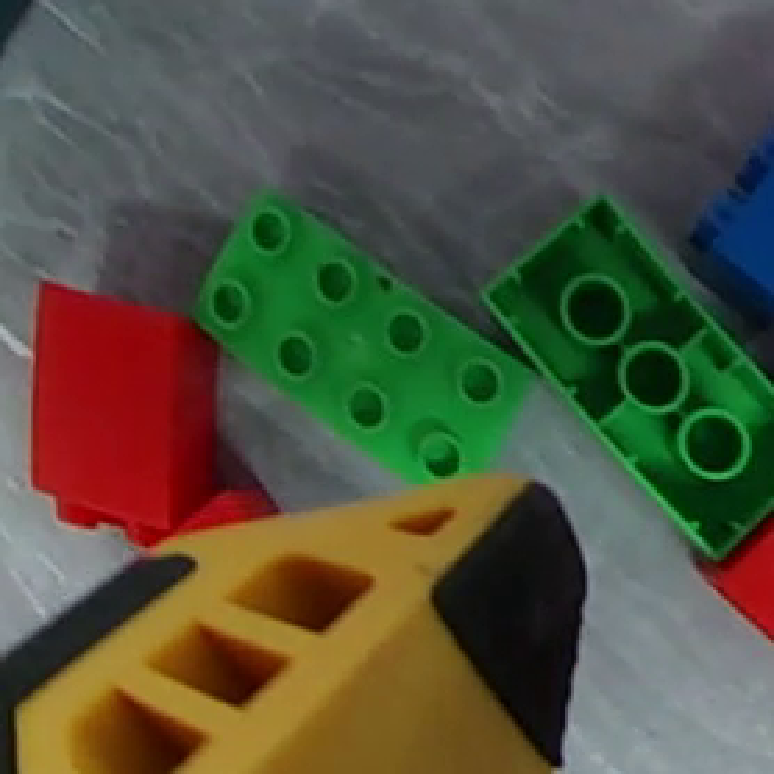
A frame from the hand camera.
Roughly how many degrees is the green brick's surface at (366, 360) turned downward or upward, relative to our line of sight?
4 degrees up.
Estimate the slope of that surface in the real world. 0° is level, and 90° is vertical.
0 degrees.
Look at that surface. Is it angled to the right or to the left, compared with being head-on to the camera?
Left.
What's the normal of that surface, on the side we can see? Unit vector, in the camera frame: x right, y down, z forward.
x=-0.14, y=-0.05, z=-0.99
